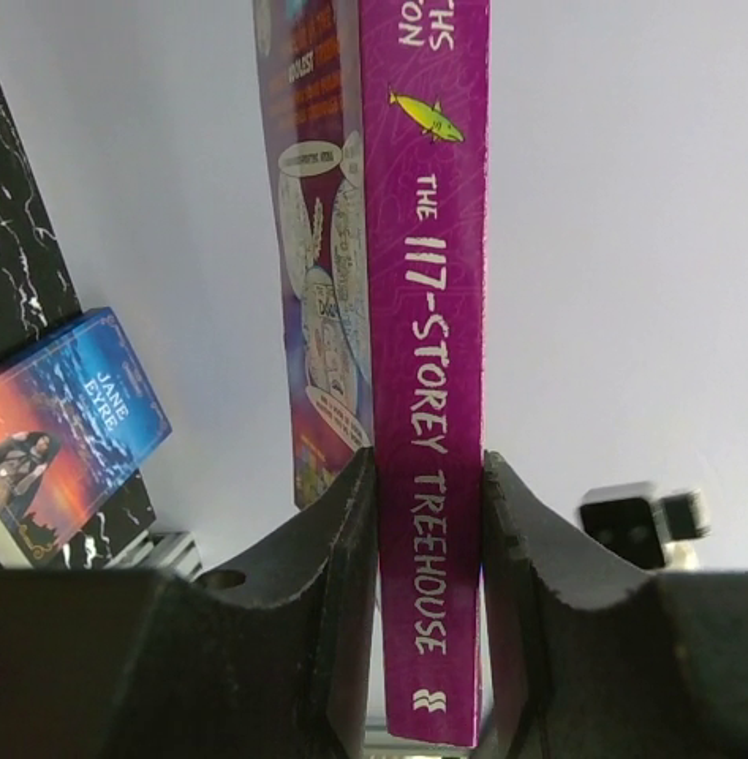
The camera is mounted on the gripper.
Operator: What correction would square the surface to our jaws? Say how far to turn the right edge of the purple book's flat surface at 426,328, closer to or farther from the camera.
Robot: Turn it farther from the camera by 5 degrees.
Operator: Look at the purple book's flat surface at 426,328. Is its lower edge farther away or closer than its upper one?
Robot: Farther away.
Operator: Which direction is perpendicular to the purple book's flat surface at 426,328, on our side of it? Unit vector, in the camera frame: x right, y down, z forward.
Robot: (-0.20, 0.32, -0.93)
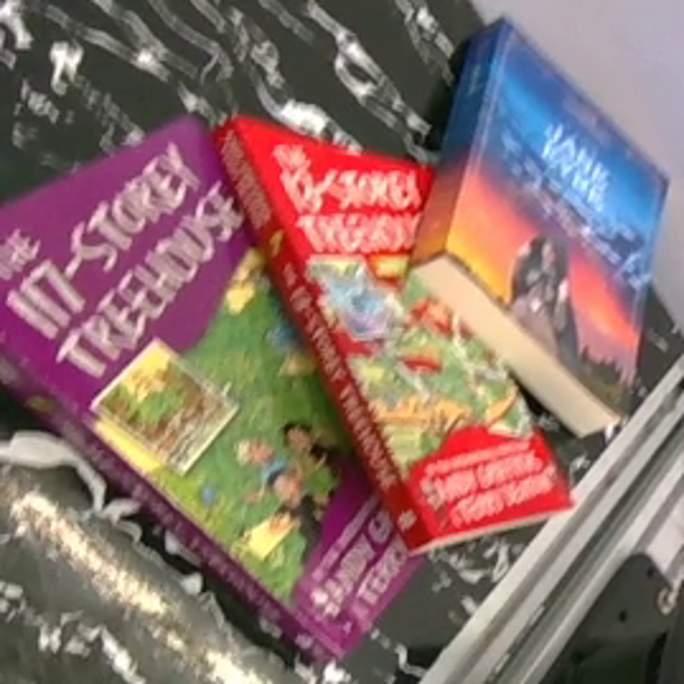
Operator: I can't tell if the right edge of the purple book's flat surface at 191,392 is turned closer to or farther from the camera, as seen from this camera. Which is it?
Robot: Farther from the camera.
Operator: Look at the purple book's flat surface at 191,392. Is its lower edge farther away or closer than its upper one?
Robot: Closer.
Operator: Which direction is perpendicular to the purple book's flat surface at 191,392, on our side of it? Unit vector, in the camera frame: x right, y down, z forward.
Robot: (0.54, -0.35, -0.77)
